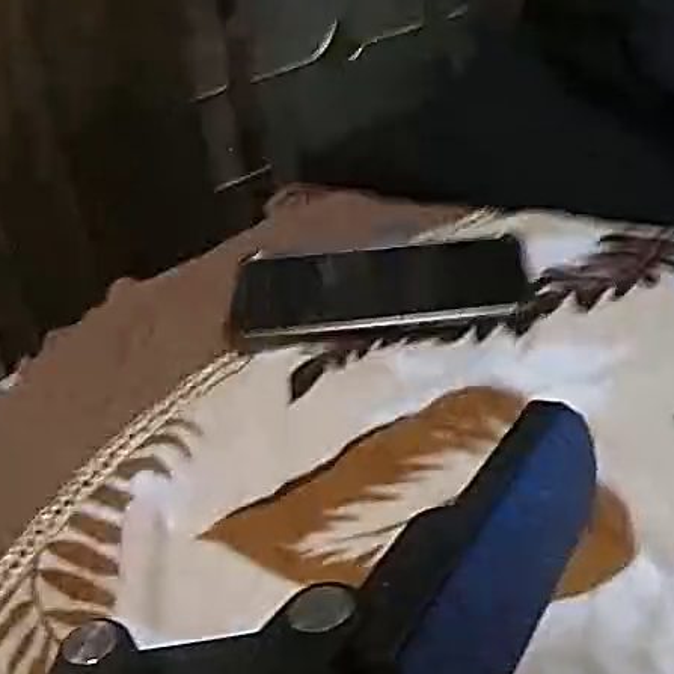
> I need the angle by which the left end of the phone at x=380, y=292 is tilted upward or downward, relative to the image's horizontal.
6 degrees downward
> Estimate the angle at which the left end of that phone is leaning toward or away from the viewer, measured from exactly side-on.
4 degrees away from the viewer
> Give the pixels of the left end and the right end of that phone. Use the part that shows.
x=227, y=308 and x=535, y=274
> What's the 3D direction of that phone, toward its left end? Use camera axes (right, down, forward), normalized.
[-0.98, 0.13, 0.13]
